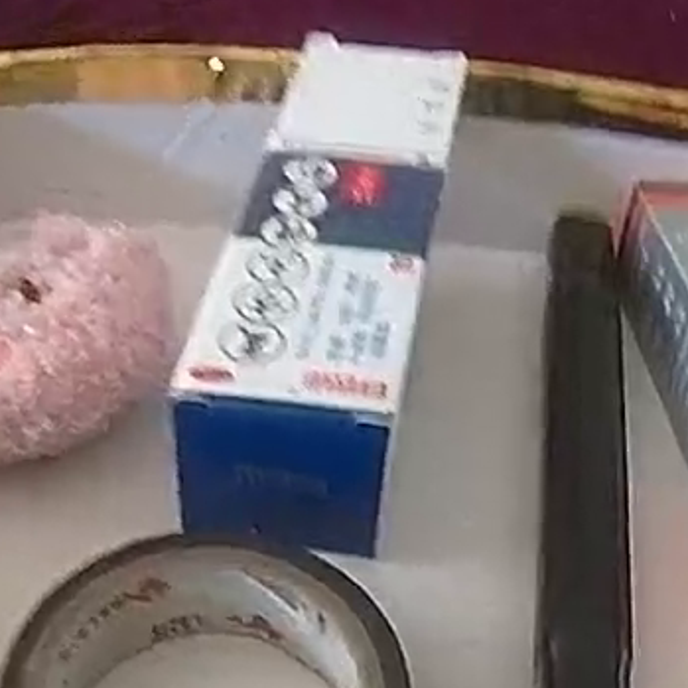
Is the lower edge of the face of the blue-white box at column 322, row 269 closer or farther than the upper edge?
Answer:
Closer.
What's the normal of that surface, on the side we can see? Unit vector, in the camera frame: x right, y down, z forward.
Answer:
(0.02, -0.73, -0.68)
